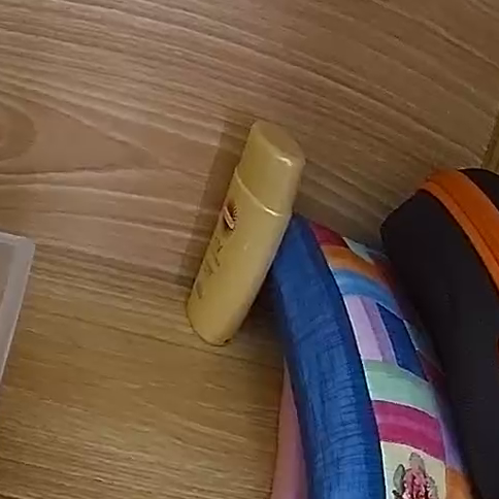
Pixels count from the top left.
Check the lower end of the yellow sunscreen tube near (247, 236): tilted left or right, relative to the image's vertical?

left

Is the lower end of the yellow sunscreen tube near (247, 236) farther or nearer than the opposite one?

farther

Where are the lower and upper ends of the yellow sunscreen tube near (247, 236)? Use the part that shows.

(201, 340) and (284, 130)

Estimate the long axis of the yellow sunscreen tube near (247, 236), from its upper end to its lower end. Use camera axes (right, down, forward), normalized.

x=-0.39, y=0.80, z=0.44

